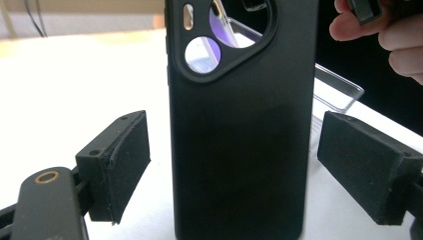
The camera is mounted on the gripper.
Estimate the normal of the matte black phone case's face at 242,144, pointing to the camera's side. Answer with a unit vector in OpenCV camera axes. x=0.08, y=0.15, z=-0.99
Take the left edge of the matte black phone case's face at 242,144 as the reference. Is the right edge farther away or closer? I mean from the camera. farther away
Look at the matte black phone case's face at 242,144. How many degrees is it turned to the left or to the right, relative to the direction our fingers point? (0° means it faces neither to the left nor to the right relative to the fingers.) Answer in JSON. {"direction": "right", "degrees": 5}
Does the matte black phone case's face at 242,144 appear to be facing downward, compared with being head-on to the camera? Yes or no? yes
